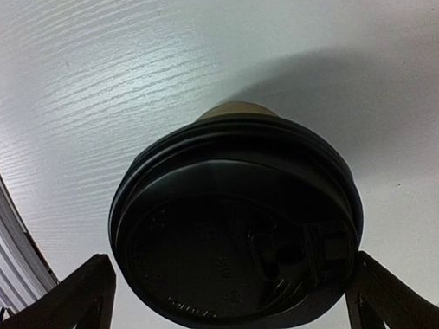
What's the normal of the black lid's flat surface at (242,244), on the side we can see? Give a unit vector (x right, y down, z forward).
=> x=-0.09, y=0.34, z=-0.94
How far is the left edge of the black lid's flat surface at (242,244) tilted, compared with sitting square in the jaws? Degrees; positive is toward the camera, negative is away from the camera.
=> -3
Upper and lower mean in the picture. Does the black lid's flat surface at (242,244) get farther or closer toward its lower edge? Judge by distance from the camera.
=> Farther.
